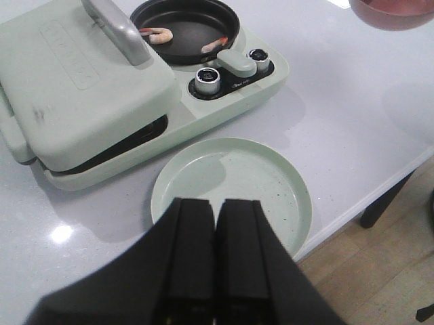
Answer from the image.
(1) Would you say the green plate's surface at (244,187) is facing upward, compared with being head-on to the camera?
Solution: yes
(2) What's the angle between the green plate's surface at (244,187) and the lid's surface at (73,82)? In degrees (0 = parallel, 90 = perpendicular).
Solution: 10°
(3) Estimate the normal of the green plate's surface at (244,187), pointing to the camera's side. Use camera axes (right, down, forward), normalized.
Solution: x=0.04, y=-0.59, z=-0.81
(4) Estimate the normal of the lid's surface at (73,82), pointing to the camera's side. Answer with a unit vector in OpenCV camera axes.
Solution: x=-0.10, y=-0.50, z=-0.86
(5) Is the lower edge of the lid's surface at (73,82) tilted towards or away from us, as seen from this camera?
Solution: towards
